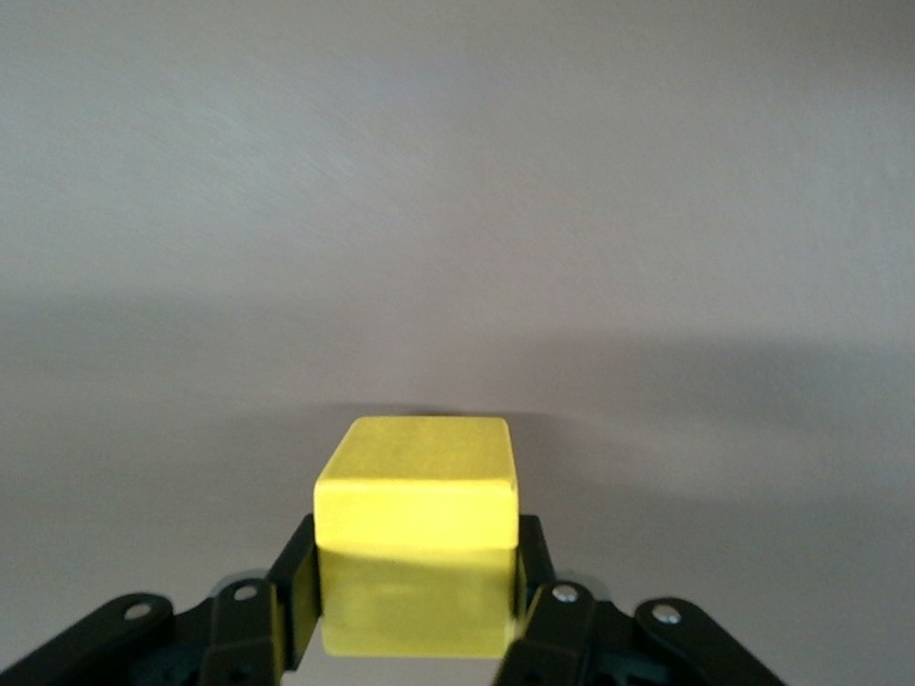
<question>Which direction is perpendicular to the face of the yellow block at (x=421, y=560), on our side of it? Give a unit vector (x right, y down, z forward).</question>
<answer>(0.02, 0.15, -0.99)</answer>
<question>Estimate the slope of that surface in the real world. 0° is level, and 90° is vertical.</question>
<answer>6°</answer>
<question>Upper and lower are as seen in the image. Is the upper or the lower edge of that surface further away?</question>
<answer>lower</answer>
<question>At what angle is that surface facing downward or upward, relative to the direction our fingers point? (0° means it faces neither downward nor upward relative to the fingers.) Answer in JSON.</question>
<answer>{"direction": "down", "degrees": 2}</answer>
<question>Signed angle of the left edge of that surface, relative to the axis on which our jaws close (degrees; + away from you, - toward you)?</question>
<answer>-1</answer>
